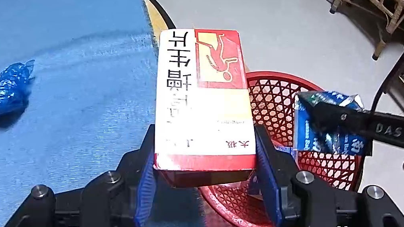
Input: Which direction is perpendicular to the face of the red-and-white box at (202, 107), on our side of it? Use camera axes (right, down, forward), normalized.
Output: (0.11, -0.41, -0.91)
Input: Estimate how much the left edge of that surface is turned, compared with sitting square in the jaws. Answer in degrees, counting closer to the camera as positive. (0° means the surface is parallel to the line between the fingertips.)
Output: 6
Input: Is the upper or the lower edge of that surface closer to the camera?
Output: lower
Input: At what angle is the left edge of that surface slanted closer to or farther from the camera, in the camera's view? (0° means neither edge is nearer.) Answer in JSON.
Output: {"direction": "closer", "degrees": 7}
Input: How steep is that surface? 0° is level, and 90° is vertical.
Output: 10°
